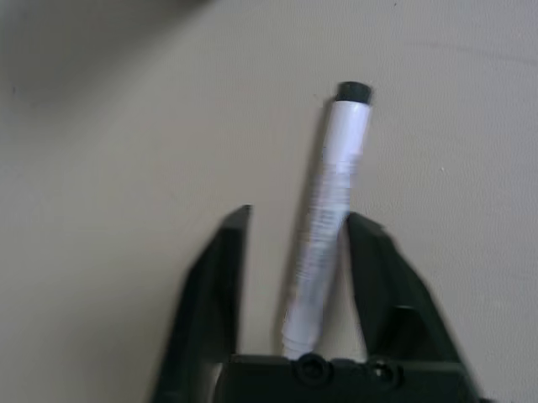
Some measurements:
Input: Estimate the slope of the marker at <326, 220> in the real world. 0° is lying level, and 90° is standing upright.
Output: 3°.
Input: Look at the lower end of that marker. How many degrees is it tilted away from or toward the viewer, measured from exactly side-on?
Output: 6° away.
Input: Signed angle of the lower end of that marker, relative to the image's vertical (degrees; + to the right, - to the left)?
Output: -13
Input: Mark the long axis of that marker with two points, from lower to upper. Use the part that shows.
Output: <294, 360> and <356, 82>
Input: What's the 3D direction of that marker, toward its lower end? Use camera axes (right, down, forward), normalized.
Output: [-0.20, 0.98, 0.07]
